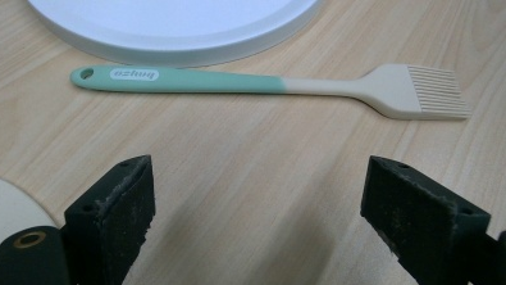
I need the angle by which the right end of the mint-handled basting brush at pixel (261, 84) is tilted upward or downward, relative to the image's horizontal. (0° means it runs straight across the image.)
Down by 3 degrees
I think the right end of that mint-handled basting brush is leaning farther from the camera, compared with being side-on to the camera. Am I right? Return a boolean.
True
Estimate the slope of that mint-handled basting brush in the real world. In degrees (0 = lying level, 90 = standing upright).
0 degrees
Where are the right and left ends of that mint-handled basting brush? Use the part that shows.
(475, 95) and (71, 76)
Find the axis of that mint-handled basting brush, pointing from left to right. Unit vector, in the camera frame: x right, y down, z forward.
[1.00, 0.04, 0.09]
